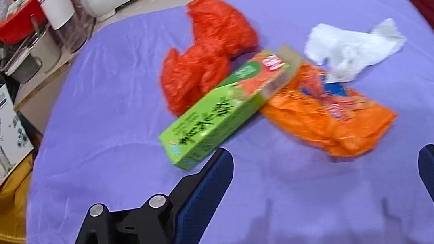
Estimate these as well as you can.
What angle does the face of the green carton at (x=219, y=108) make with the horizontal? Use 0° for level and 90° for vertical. 11 degrees
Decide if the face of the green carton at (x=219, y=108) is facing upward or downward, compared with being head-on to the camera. up
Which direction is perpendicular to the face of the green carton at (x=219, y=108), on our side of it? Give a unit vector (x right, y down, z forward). x=-0.45, y=-0.39, z=-0.80
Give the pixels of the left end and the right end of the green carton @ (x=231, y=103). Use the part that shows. (x=169, y=159) and (x=295, y=49)
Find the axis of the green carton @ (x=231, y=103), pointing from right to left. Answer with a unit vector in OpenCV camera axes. x=-0.75, y=0.65, z=0.12
